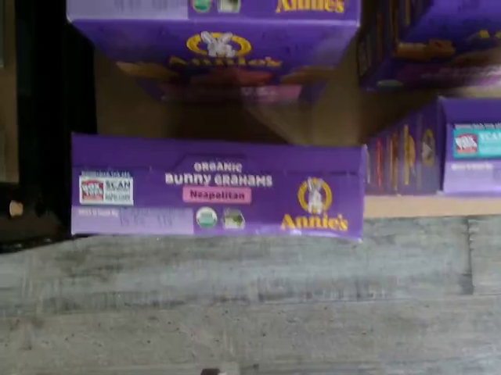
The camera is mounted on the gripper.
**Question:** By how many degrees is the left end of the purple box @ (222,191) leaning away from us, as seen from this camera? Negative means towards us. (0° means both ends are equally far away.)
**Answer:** 6

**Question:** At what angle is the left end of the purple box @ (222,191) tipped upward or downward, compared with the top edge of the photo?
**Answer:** Up by 1 deg.

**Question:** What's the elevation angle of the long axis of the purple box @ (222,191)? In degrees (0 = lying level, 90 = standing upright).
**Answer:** 1 deg.

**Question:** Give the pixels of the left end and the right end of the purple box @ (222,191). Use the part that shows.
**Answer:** (71,187) and (364,195)

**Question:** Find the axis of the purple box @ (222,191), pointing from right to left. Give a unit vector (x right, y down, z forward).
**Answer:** (-1.00, -0.02, 0.03)

